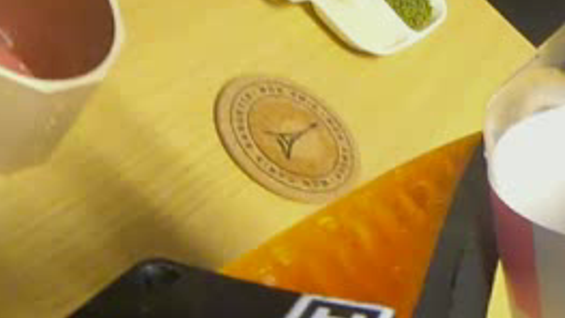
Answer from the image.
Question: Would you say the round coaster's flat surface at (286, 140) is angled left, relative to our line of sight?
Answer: no

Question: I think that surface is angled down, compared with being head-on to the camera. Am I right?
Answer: no

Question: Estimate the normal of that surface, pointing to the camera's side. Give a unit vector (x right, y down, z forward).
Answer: (0.49, -0.46, -0.74)

